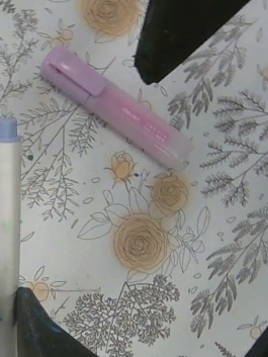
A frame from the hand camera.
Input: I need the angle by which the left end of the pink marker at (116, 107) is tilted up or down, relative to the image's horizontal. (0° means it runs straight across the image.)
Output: Up by 37°.
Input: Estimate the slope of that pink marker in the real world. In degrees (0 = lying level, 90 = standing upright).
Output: 3°.
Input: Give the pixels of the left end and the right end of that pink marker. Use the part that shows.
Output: (46, 55) and (186, 160)
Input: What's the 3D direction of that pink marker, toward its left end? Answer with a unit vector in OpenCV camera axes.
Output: [-0.77, -0.59, -0.22]
